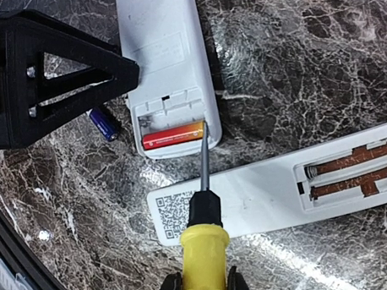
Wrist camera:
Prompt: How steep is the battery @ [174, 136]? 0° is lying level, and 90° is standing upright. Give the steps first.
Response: Ends: left [142, 143]; right [205, 129]
Axis, right to left (right, down, forward): x=-0.89, y=0.18, z=0.42
Up: x=-0.45, y=0.05, z=-0.89
Result: 2 deg

